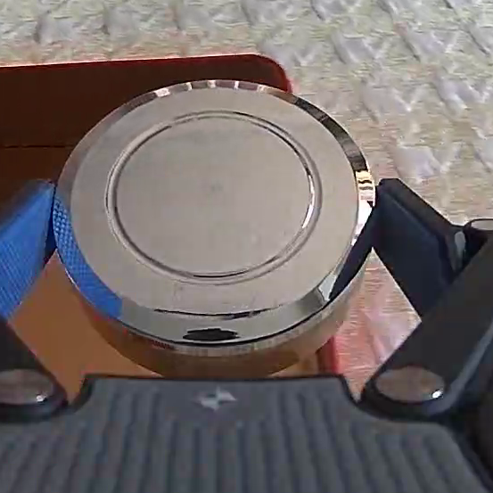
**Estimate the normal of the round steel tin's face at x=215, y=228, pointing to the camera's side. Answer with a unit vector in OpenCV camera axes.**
(-0.05, -0.50, -0.87)

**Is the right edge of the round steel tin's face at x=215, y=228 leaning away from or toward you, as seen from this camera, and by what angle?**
Toward by 6 degrees.

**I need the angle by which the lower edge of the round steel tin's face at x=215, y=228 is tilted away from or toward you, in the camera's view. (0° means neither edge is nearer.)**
Toward by 32 degrees.

